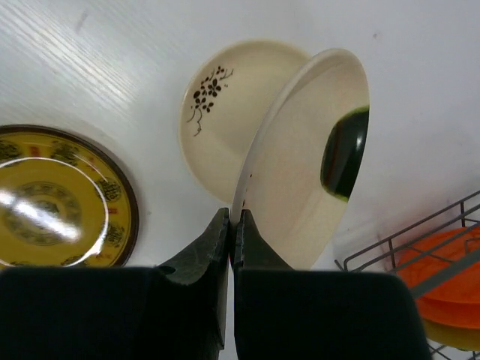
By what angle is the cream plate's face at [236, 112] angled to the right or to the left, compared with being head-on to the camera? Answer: 17° right.
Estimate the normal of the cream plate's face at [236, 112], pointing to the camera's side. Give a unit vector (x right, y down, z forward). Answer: x=0.30, y=0.23, z=-0.93
